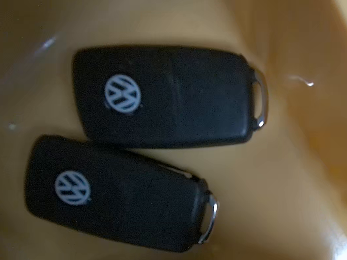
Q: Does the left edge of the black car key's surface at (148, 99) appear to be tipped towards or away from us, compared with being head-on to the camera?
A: Away
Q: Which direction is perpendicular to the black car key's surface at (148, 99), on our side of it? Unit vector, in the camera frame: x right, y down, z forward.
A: (-0.38, -0.03, -0.92)
